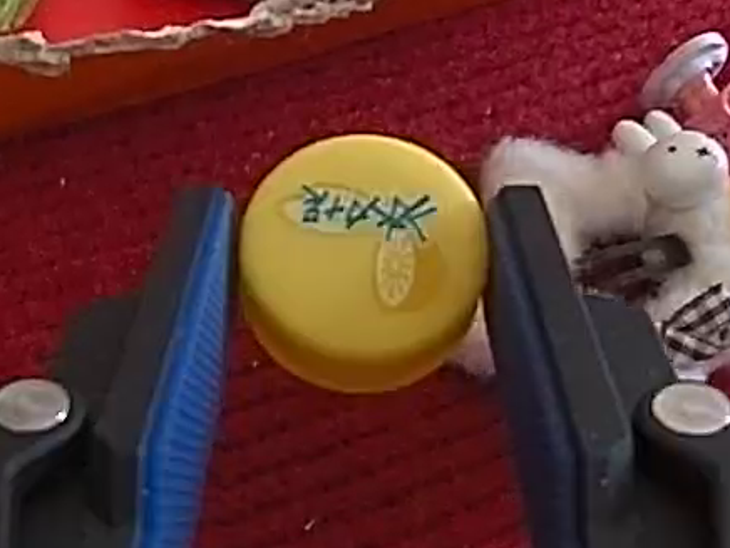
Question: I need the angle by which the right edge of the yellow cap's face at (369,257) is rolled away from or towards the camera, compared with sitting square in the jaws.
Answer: 1° away from the camera

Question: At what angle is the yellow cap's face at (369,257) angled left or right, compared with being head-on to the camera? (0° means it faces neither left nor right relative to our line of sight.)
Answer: 2° right

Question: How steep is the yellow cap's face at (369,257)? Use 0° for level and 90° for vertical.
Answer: 6°

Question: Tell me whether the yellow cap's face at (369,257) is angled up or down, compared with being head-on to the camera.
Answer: Up

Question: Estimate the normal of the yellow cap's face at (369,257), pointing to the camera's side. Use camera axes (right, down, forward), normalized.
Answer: x=0.03, y=-0.39, z=-0.92

